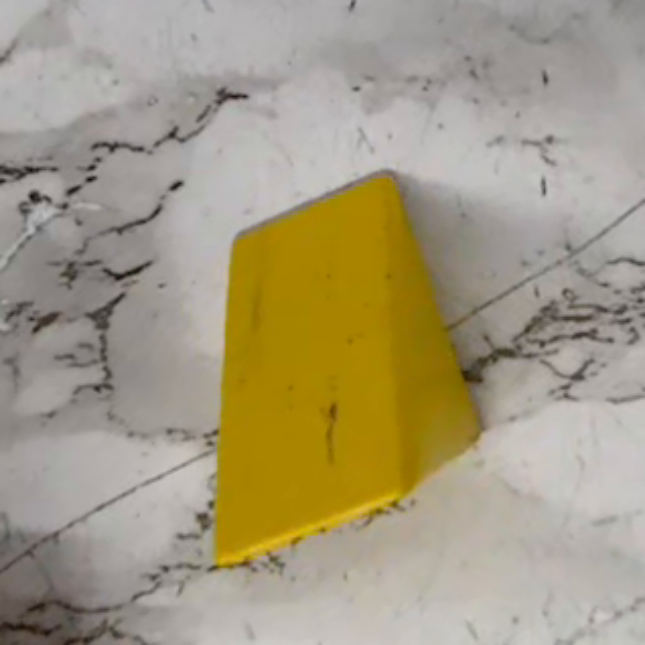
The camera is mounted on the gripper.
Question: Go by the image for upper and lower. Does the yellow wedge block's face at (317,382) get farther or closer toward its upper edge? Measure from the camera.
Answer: Farther.

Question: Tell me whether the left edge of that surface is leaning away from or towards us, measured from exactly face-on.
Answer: Away.

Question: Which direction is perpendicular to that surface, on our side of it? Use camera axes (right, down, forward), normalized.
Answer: (-0.49, -0.61, -0.62)

